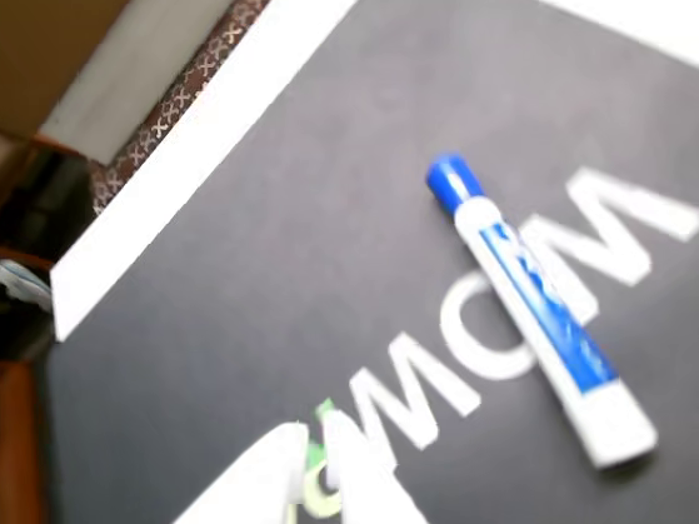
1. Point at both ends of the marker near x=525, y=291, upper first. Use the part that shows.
x=437, y=159 and x=633, y=458
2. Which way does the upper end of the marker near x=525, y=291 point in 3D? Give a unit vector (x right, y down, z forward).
[-0.31, -0.80, 0.52]
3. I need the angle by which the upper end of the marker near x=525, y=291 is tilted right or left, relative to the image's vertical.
left by 33 degrees
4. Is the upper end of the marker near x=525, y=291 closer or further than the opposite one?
further
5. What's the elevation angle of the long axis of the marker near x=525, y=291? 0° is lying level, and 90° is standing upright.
6 degrees
